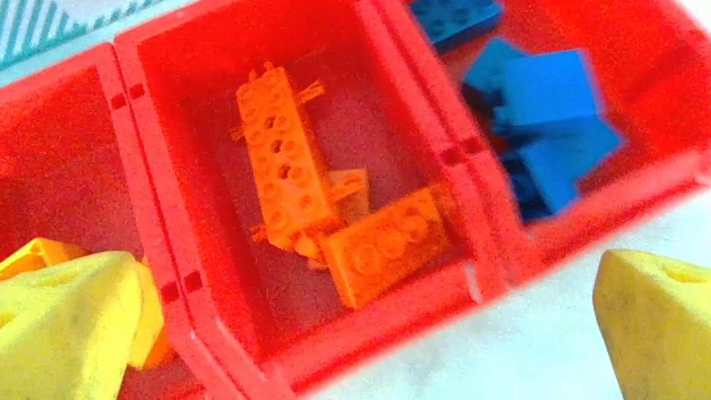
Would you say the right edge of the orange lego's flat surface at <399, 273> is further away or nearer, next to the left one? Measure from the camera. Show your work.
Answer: Normal (right, down, forward): x=0.34, y=-0.22, z=-0.92
Result: Further away
